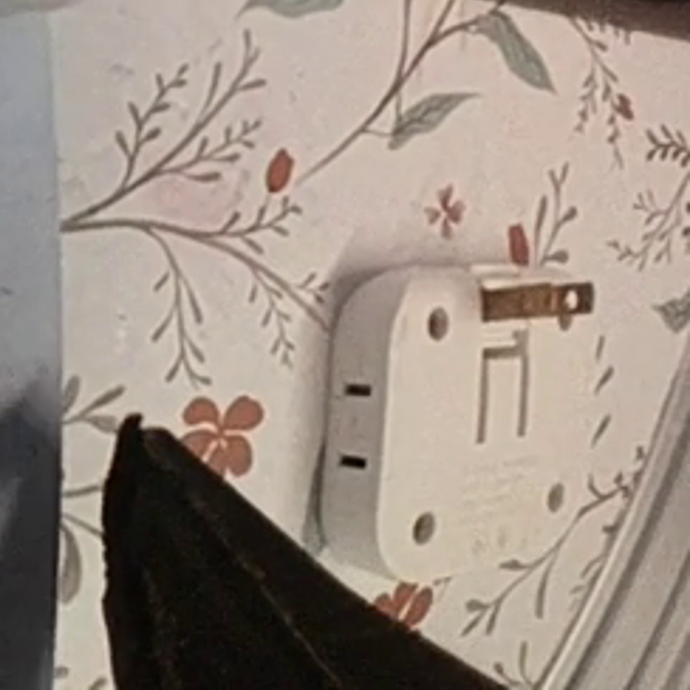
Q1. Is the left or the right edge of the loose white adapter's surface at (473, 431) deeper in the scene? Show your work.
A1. Normal (right, down, forward): [0.66, 0.02, -0.75]
Result: the right edge

